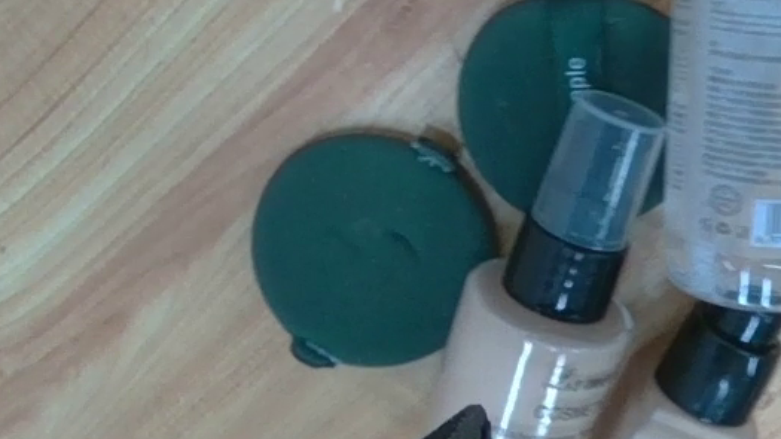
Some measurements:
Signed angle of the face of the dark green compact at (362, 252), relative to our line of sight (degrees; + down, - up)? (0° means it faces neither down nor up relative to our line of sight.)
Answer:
16
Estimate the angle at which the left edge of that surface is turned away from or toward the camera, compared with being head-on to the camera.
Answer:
13° away
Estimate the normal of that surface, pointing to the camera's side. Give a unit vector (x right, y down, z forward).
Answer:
x=-0.20, y=0.24, z=-0.95
